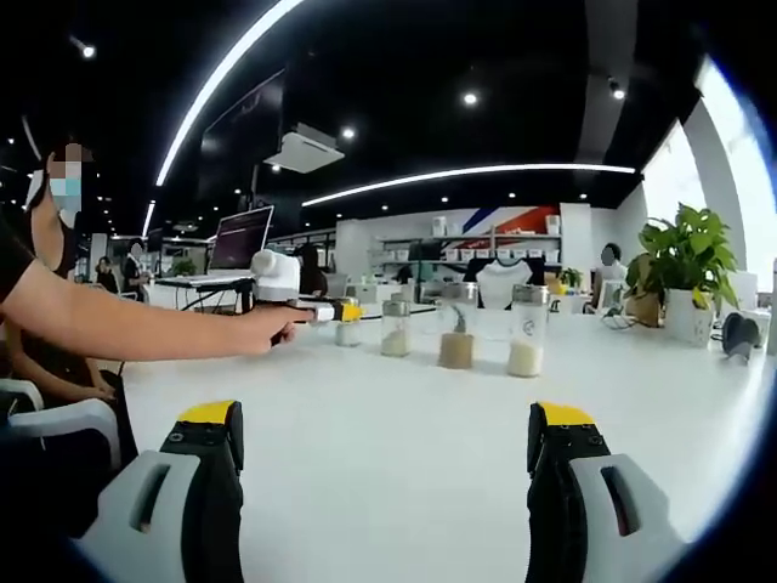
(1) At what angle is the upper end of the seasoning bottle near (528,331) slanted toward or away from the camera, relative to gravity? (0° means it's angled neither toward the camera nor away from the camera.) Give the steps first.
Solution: Ends: upper (529,286); lower (523,376)
Axis, lower to upper (right, down, forward): [-0.02, -1.00, -0.04]
Up: [0.03, -1.00, -0.05]
Result: 1° toward.
